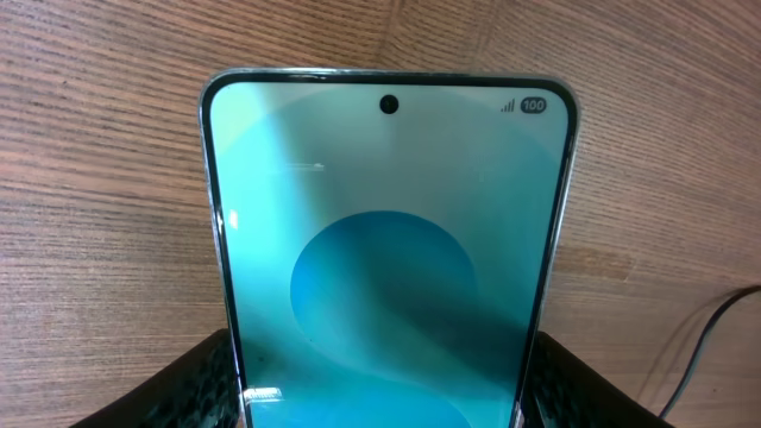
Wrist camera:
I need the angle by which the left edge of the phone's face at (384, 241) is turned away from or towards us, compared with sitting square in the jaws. Towards by 1°.
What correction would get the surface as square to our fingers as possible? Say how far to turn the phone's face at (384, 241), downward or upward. Turn it down by 6°.
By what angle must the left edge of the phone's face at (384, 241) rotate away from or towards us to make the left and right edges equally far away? Turn it away from us by 1°.
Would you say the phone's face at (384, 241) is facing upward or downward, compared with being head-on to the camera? Down.
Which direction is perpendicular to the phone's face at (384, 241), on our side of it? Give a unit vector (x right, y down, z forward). (0.01, 0.33, -0.94)
